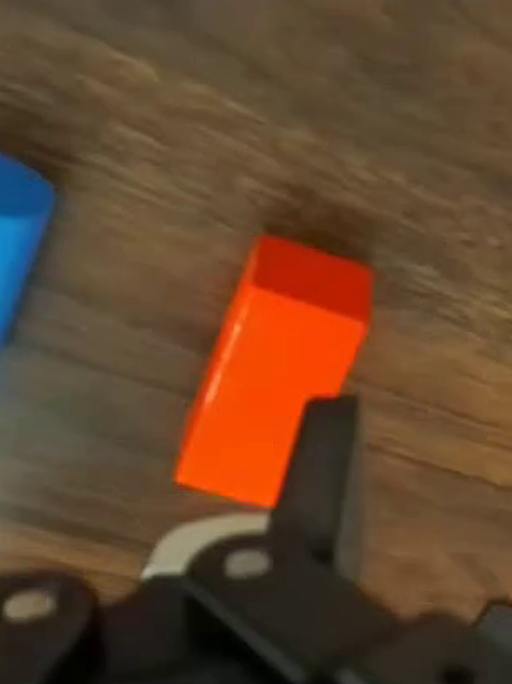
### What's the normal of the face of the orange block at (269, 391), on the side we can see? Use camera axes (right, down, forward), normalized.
[-0.12, 0.49, -0.86]

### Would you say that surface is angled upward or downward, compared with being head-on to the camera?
down

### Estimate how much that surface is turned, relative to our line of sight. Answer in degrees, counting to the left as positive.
7

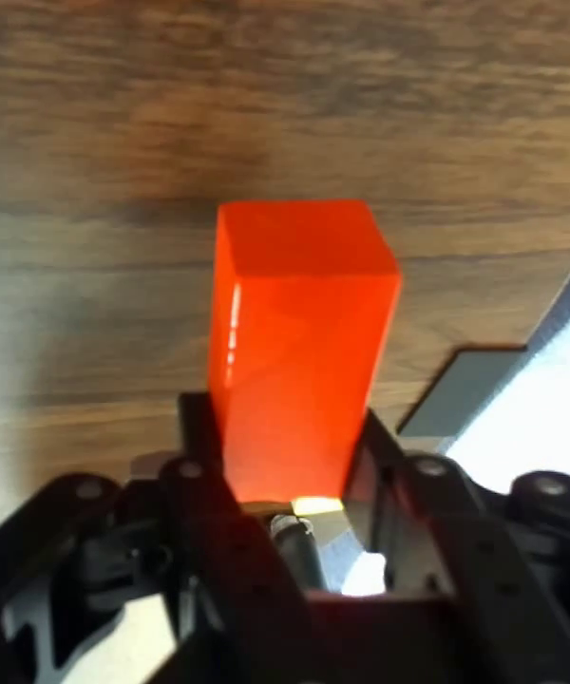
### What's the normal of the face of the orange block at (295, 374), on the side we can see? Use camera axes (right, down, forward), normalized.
[0.19, 0.61, -0.77]

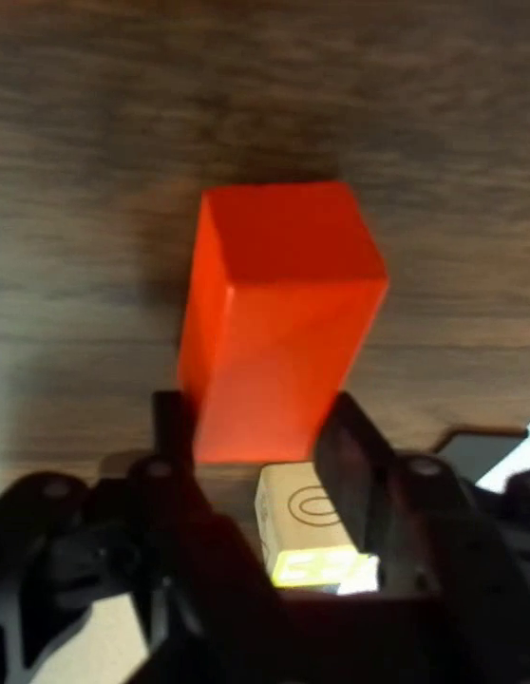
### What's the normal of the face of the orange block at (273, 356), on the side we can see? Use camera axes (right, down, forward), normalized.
[0.19, 0.75, -0.63]

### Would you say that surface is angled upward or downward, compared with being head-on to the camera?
down

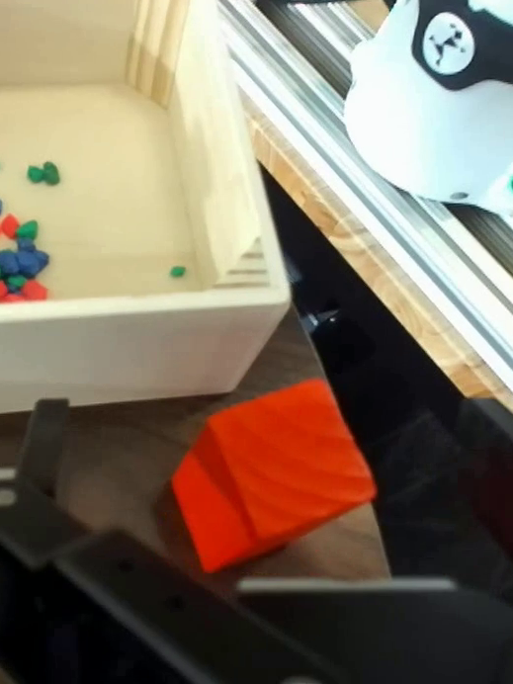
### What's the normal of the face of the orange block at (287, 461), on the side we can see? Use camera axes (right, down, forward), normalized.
[0.10, -0.35, -0.93]

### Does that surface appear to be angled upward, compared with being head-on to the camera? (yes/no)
yes

